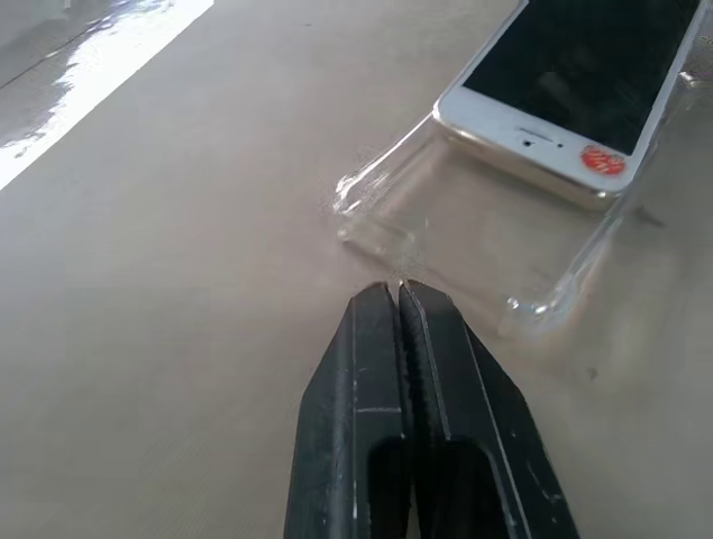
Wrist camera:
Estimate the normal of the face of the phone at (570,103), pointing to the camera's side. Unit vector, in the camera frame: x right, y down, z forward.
(-0.04, -0.47, -0.88)

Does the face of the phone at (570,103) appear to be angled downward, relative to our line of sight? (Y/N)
N

